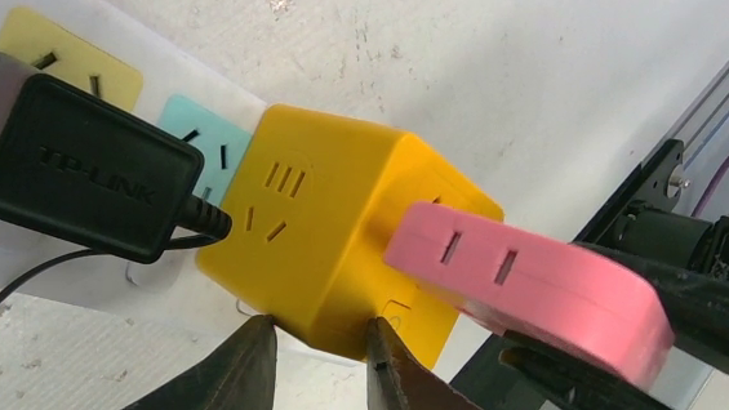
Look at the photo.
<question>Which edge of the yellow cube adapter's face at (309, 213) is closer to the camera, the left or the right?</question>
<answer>the right edge</answer>
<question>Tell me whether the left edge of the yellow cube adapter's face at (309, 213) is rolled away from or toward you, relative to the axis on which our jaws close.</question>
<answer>away from me</answer>
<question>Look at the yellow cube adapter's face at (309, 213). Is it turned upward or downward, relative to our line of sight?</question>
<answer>upward</answer>
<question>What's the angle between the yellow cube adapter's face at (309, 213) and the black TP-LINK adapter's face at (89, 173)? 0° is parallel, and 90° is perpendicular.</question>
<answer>79°</answer>
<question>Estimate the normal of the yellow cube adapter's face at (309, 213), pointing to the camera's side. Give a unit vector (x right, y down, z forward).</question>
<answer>(-0.55, -0.34, -0.76)</answer>
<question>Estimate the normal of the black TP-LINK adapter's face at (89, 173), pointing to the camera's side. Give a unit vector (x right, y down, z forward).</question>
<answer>(0.59, 0.24, -0.77)</answer>
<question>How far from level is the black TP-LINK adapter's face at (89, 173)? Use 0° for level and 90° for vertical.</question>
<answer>6°</answer>
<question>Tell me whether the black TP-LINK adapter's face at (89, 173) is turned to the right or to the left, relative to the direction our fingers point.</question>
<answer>to the right</answer>
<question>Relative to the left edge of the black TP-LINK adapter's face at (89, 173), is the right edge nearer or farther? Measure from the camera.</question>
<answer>farther</answer>
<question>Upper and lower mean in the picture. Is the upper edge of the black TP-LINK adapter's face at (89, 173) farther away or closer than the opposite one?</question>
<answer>closer</answer>
